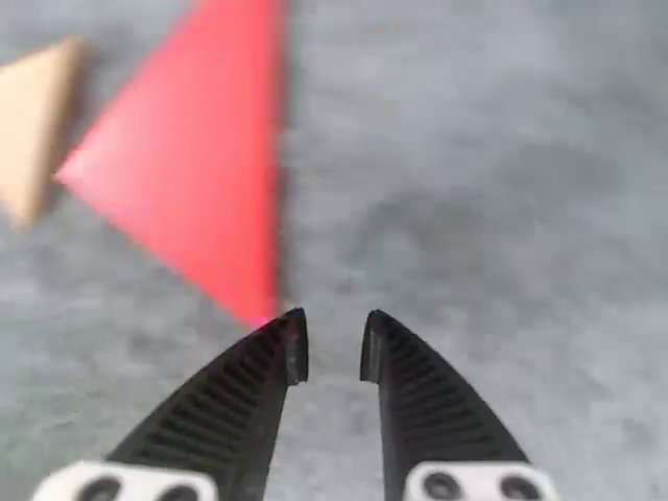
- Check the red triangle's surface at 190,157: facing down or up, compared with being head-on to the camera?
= down
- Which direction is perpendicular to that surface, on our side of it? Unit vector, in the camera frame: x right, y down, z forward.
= [0.00, 0.40, -0.92]
